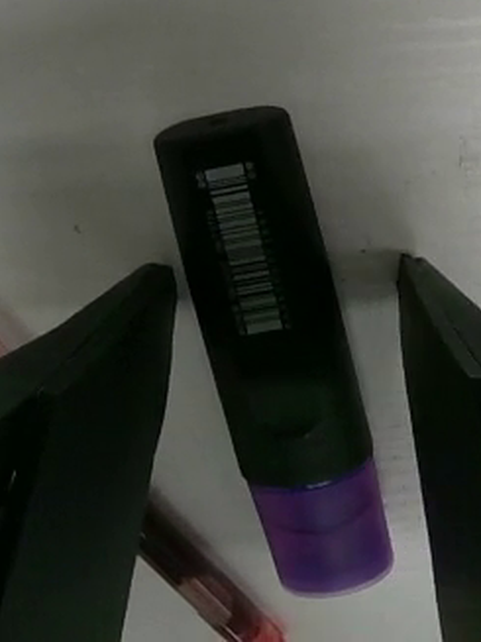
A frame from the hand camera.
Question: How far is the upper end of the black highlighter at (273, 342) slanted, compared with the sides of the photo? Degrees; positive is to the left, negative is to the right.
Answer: 15

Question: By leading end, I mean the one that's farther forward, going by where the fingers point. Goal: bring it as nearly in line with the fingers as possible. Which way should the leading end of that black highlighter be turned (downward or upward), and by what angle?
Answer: Turn it downward by 54°.

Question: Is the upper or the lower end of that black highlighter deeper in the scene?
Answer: The lower end.

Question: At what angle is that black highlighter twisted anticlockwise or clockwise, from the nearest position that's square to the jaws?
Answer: Anticlockwise by 15°.

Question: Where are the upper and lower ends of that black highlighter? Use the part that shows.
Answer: (214, 114) and (340, 594)

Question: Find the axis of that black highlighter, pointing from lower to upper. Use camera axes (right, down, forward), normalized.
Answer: (-0.25, -0.89, -0.39)

